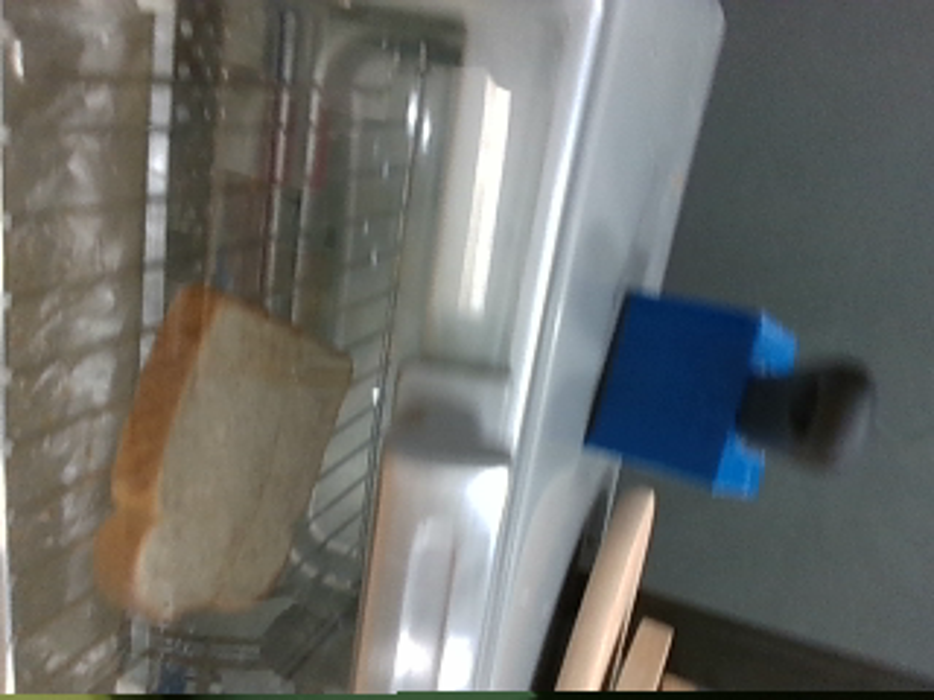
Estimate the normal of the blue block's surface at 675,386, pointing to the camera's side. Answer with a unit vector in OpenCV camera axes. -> x=-0.48, y=-0.18, z=-0.86
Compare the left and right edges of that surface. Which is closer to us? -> right
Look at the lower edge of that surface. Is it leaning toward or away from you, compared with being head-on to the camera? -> toward
